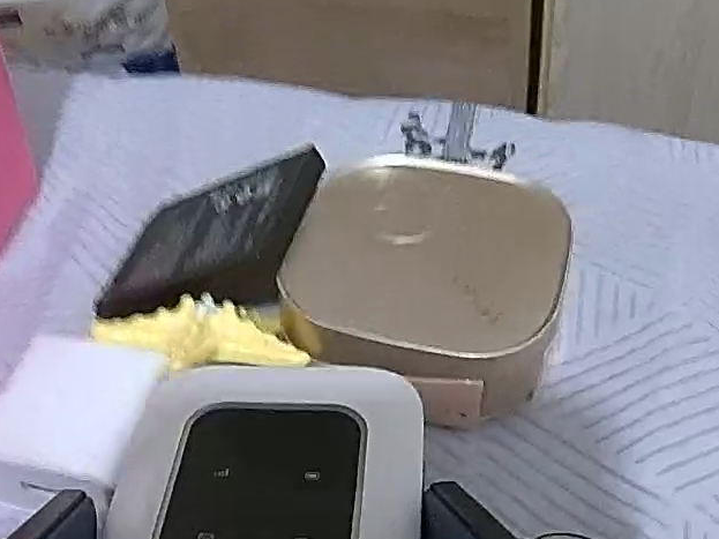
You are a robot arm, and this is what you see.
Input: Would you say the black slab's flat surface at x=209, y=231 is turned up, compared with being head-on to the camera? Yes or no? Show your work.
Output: Normal (right, down, forward): x=-0.44, y=-0.72, z=-0.54
Result: Yes.
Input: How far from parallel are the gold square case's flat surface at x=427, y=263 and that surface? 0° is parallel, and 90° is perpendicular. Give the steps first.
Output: Normal (right, down, forward): x=-0.01, y=-0.72, z=-0.70
Other normal: x=-0.44, y=-0.72, z=-0.54
Result: 26 degrees.
